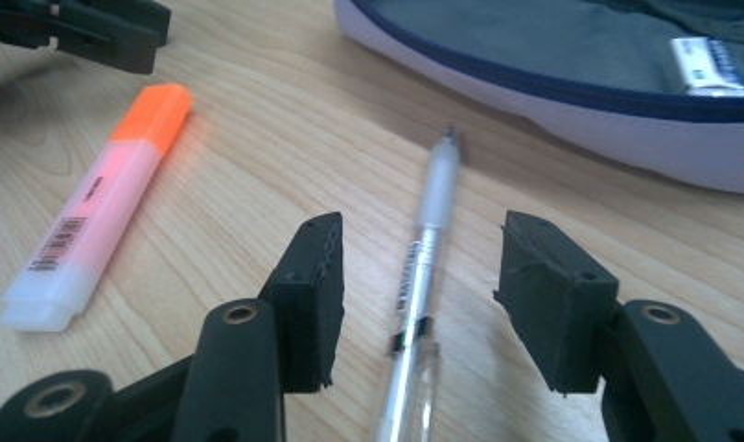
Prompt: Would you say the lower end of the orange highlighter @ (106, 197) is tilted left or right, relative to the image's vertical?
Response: left

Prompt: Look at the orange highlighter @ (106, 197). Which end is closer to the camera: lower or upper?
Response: the lower end

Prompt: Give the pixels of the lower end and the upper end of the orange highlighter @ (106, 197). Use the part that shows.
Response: (26, 332) and (174, 82)

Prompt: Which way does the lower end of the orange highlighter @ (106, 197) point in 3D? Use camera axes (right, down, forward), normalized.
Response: [-0.09, 0.82, -0.56]

